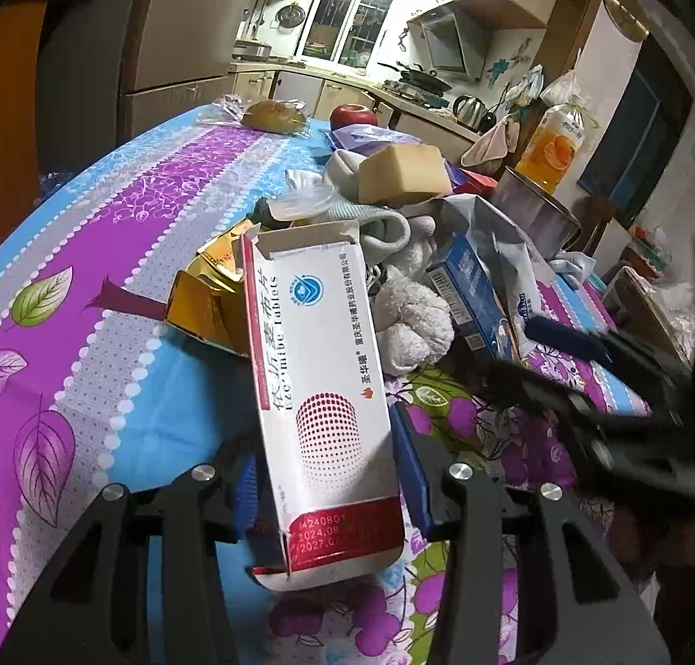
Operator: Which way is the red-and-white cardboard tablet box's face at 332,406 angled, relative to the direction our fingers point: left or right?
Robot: Right
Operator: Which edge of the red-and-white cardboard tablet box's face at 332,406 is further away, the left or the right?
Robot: Right
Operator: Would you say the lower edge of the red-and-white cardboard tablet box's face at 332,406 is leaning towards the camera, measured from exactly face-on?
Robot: Yep
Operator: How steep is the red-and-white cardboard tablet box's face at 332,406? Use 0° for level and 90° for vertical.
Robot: 18°
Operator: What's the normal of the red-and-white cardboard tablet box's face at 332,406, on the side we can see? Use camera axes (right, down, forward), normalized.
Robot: (0.26, -0.38, -0.89)
